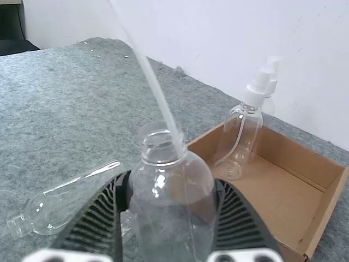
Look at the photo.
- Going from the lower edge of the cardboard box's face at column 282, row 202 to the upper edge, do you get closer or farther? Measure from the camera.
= Farther.
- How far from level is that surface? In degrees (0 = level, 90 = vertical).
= 2°.
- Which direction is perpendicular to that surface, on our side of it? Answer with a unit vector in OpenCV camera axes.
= x=0.07, y=-0.80, z=-0.59
